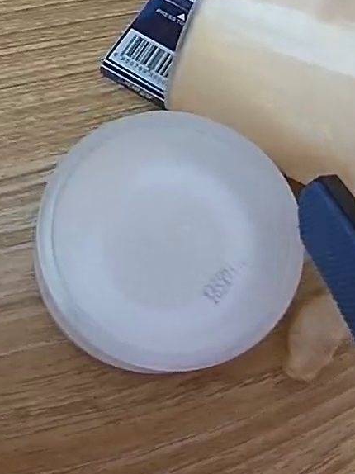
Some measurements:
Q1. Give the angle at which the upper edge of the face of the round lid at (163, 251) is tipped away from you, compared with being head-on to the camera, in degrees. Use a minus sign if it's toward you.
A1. 7

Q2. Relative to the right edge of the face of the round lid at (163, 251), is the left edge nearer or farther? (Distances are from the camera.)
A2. nearer

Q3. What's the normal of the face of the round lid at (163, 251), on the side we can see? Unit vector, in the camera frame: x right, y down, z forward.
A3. x=0.19, y=-0.14, z=-0.97

